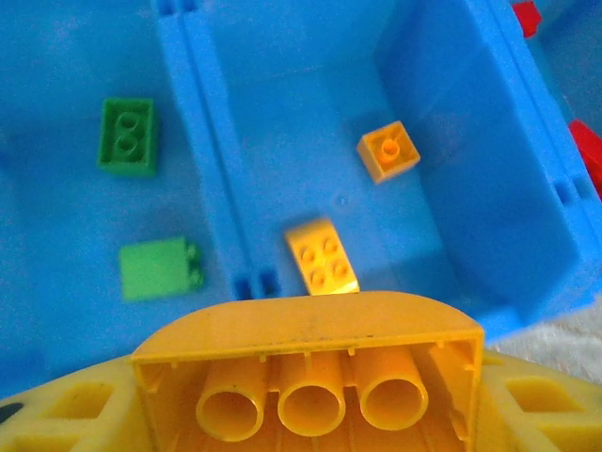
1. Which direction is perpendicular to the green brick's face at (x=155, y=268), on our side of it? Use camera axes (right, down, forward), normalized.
(0.07, -0.19, -0.98)
